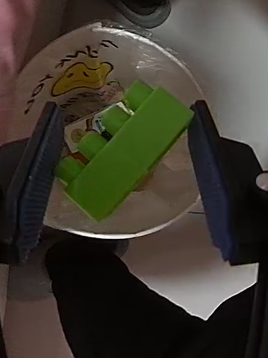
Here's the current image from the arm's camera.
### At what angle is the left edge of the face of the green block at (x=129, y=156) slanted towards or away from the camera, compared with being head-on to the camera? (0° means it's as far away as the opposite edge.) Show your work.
Normal (right, down, forward): (0.12, 0.06, -0.99)
Result: towards by 6°

